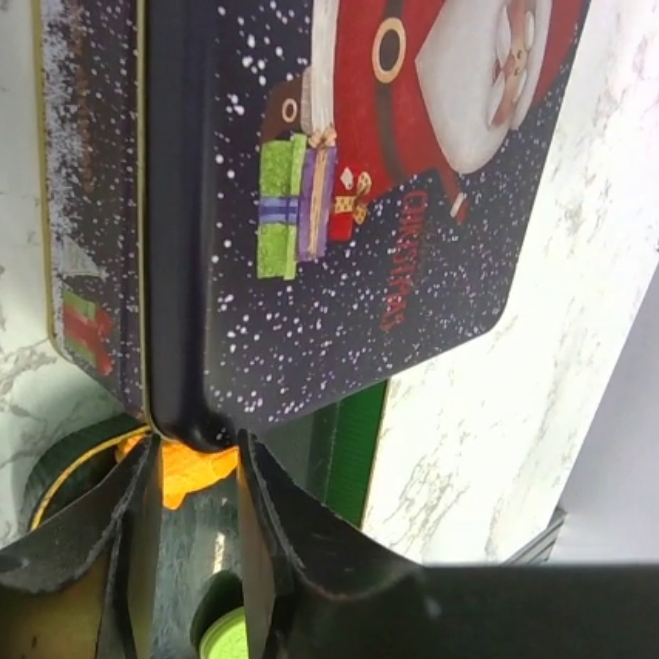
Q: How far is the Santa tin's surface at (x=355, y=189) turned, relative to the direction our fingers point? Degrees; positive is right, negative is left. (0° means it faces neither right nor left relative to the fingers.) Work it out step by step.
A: Normal (right, down, forward): x=0.77, y=0.32, z=-0.55
Fingers: x=-0.14, y=-0.72, z=0.68
Result: 42
